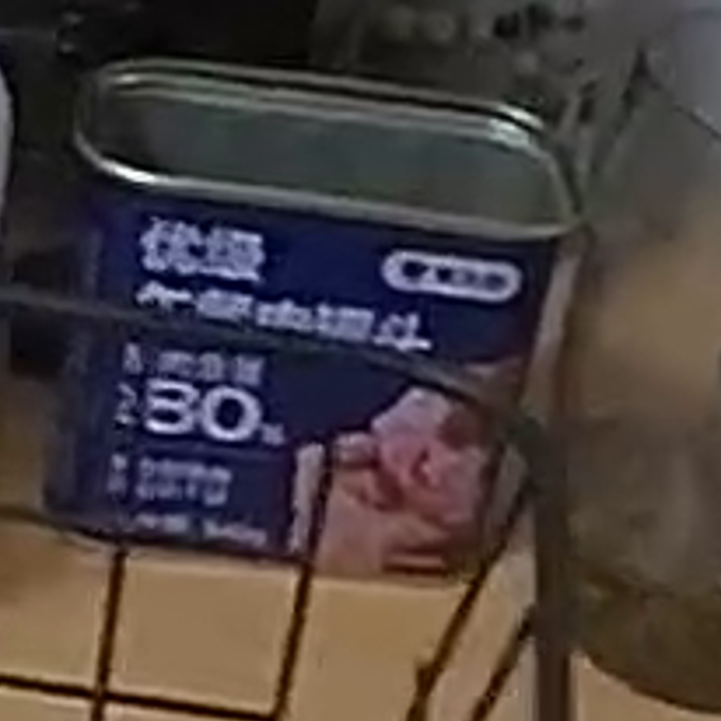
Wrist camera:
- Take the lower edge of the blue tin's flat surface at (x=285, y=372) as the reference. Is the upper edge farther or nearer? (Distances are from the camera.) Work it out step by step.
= Normal (right, down, forward): [0.04, 0.55, -0.84]
Result: nearer
